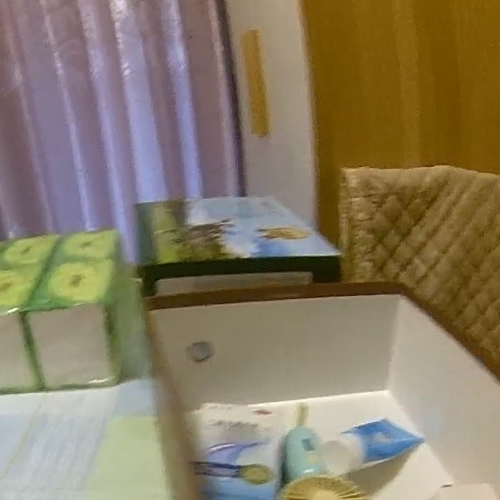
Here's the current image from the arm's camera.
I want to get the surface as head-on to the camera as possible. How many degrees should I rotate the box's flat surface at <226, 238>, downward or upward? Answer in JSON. {"turn": "down", "degrees": 73}
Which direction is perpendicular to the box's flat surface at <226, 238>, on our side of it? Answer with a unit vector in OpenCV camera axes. [-0.01, -0.95, -0.32]
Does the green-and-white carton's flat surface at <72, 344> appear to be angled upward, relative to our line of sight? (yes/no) No
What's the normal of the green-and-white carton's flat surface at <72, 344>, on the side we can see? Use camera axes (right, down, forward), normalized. [0.17, 0.30, -0.94]
